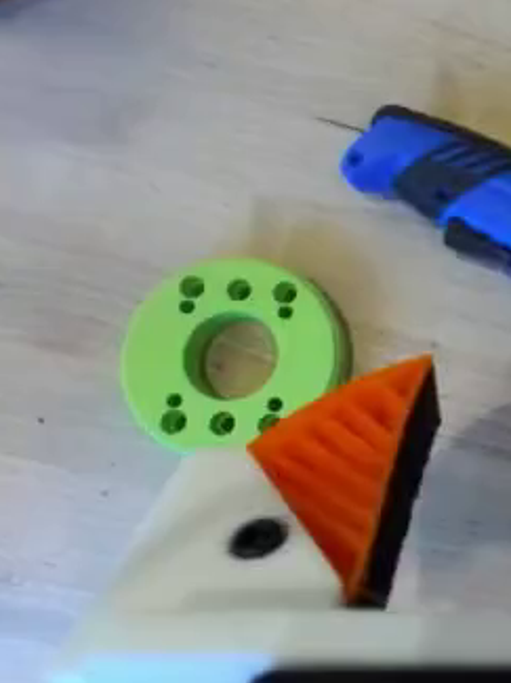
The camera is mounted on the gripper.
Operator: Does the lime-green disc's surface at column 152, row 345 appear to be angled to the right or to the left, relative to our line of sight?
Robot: To the left.
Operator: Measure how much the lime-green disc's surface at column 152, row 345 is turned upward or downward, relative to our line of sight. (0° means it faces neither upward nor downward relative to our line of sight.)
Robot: Upward by 11°.
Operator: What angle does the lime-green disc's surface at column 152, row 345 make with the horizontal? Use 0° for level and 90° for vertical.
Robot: 0°.
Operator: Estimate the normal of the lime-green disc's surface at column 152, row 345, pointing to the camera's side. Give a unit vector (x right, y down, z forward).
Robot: (-0.29, -0.18, -0.94)
